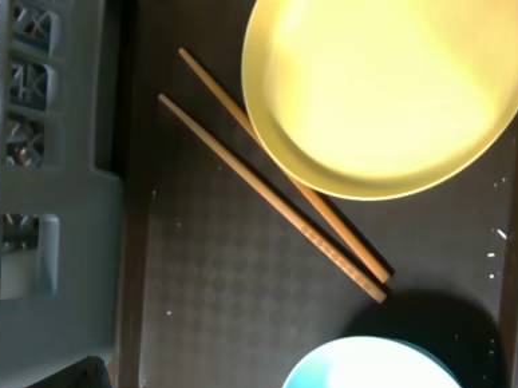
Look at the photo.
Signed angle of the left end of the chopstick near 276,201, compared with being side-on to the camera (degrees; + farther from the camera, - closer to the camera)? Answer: 29
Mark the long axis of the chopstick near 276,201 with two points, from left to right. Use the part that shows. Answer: 159,94 and 383,300
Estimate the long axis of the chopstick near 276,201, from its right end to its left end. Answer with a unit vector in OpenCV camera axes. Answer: (-0.65, -0.60, 0.47)
